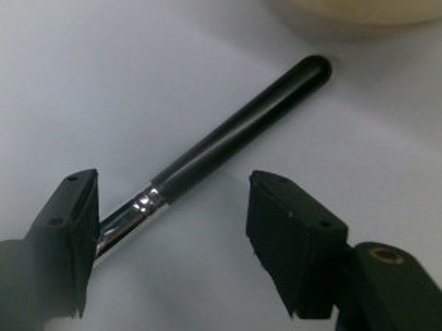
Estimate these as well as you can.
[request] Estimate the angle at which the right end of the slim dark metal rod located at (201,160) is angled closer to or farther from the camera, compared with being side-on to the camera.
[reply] Farther by 3 degrees
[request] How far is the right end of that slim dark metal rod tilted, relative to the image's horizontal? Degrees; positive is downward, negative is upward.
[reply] -37
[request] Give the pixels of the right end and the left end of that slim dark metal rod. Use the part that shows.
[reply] (329,62) and (89,246)
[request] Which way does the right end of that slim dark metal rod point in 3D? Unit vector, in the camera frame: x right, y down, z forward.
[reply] x=0.79, y=-0.61, z=0.08
